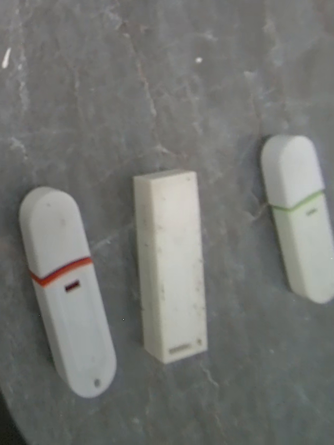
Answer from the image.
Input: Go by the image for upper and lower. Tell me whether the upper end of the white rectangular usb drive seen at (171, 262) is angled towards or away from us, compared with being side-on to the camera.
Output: Towards
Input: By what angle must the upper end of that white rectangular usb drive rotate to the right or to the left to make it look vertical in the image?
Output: Turn it right by 4 deg
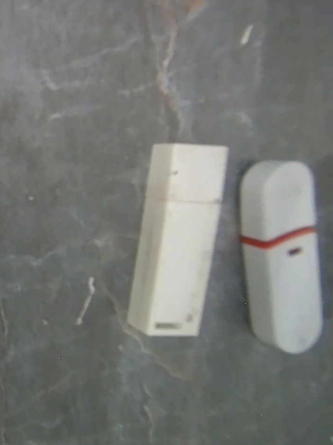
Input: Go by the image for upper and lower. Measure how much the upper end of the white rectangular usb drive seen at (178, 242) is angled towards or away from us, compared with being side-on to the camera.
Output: Towards by 9 deg
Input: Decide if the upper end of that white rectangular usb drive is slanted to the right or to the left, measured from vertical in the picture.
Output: Right
